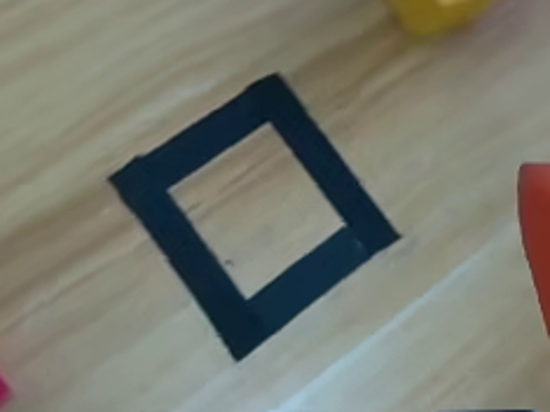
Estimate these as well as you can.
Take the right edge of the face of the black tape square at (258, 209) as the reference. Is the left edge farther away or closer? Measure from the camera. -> closer
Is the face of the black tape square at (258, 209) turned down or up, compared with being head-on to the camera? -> up
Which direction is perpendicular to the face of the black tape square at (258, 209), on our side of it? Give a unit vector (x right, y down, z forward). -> [0.24, -0.26, -0.93]
